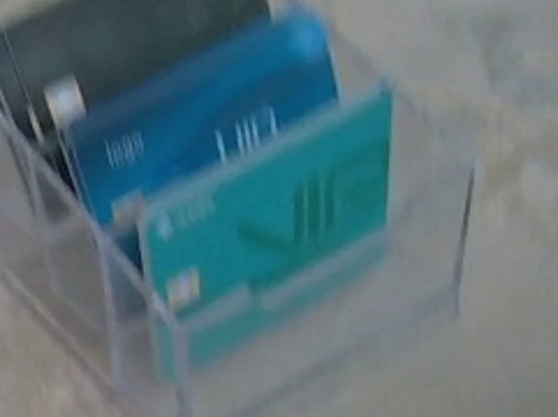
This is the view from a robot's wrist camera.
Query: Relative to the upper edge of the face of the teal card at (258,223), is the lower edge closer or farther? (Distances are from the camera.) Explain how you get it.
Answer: Normal (right, down, forward): x=0.70, y=0.19, z=-0.69
Result: farther
